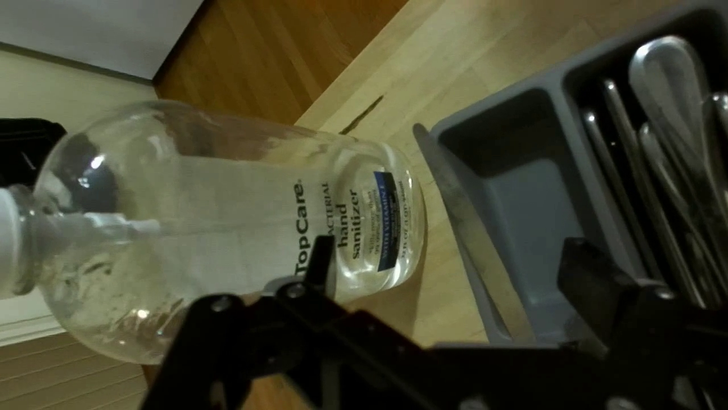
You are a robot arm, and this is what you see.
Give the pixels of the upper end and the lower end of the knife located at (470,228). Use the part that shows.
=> (417,123) and (527,344)
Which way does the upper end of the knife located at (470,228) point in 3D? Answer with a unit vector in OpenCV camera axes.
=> [-0.40, -0.89, 0.20]
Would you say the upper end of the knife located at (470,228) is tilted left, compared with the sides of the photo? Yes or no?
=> yes
